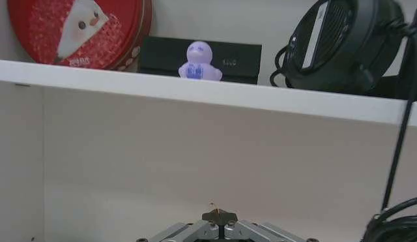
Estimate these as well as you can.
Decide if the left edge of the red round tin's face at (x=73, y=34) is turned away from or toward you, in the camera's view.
away from me
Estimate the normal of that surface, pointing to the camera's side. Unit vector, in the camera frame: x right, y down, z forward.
[-0.14, 0.02, -0.99]
